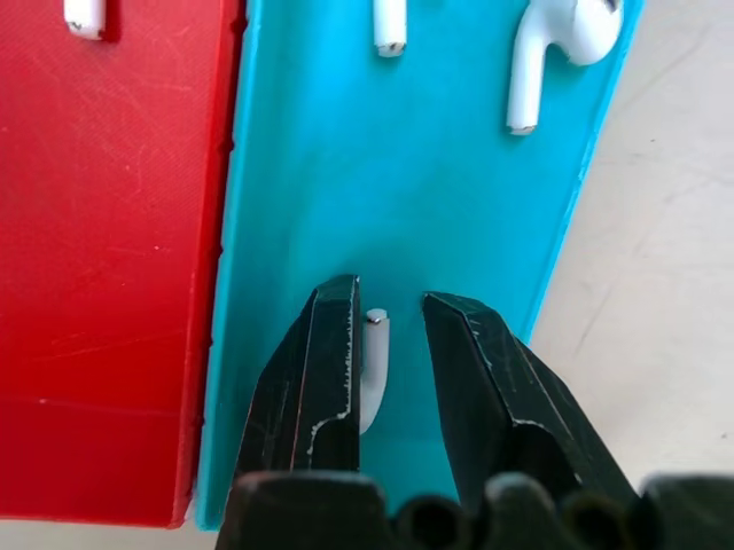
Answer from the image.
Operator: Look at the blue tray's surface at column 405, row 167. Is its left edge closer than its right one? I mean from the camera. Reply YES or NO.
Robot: YES
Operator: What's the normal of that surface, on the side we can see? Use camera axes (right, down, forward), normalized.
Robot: (0.09, 0.28, -0.96)
